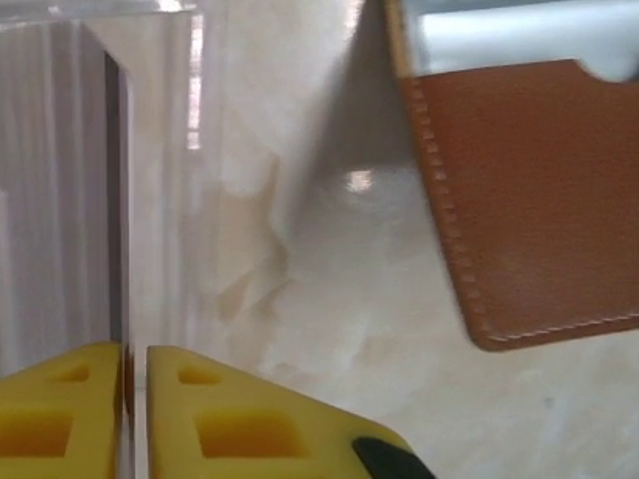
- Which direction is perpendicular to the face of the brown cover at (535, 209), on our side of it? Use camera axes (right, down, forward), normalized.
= (0.34, -0.17, -0.93)
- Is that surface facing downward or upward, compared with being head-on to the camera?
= up
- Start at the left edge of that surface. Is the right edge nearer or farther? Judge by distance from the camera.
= farther
